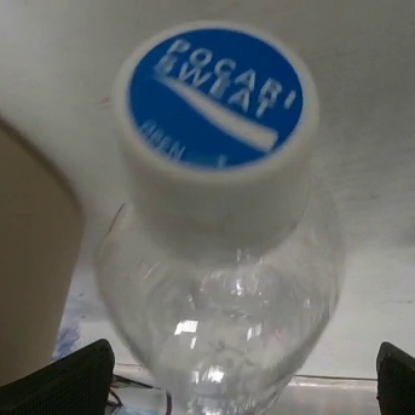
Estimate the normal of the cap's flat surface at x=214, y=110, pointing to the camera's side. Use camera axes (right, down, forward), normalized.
[-0.18, -0.44, -0.88]
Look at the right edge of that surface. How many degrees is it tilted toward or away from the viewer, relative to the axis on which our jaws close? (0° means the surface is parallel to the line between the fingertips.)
toward the viewer by 4 deg
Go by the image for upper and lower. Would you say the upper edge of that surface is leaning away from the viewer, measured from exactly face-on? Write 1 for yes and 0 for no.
1
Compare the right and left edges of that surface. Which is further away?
the left edge
